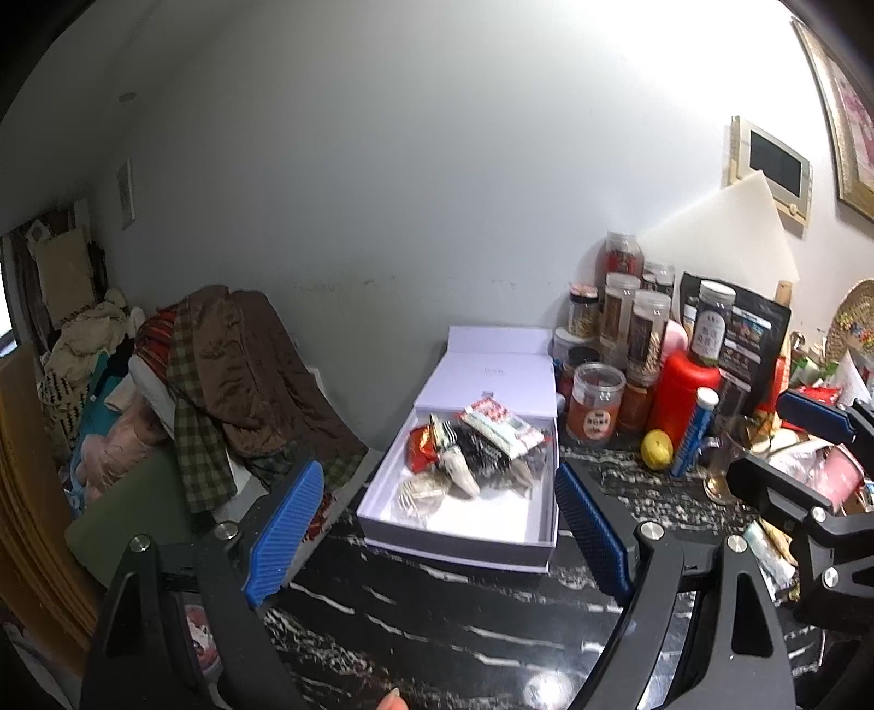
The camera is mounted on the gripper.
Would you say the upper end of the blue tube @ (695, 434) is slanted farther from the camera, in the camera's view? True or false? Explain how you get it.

Ends: upper (711, 388); lower (676, 478)
Axis, lower to upper (right, down, forward): x=-0.09, y=-0.91, z=-0.42
Result: False

